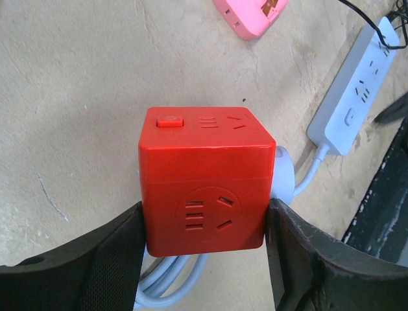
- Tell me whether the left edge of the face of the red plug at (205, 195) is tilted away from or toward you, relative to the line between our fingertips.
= toward me
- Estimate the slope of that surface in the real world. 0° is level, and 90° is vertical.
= 31 deg
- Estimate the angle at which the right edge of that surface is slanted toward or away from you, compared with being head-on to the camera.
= 7 deg away from me
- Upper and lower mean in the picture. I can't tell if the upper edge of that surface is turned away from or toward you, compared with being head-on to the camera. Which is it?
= toward me
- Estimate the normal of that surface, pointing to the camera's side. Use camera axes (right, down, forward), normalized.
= x=0.10, y=0.42, z=-0.90
